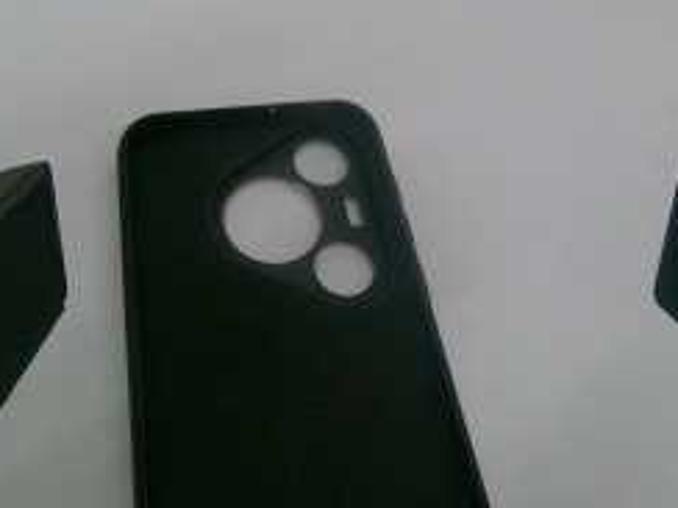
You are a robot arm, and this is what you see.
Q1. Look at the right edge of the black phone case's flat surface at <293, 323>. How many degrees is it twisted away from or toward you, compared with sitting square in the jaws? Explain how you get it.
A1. Normal (right, down, forward): [0.20, -0.41, -0.89]
Line between the fingertips: [1.00, 0.00, 0.07]
Result: 8° away from me

